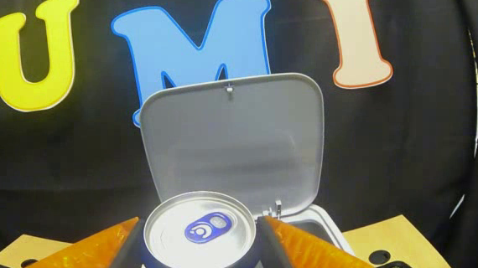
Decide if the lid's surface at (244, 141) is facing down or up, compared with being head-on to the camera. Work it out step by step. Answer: Normal (right, down, forward): x=0.09, y=0.38, z=-0.92
Result: down
